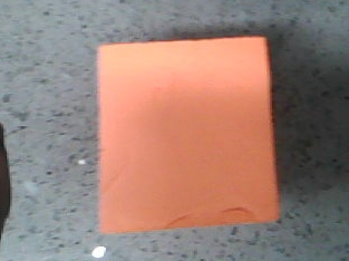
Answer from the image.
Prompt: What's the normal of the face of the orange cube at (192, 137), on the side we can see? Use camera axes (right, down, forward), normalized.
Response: x=0.01, y=-0.05, z=-1.00

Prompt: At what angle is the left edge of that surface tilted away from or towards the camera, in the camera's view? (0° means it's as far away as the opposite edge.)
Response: 2° towards the camera

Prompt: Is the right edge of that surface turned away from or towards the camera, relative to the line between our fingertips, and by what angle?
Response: 3° away from the camera

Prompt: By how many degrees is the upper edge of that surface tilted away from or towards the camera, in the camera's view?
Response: 2° away from the camera

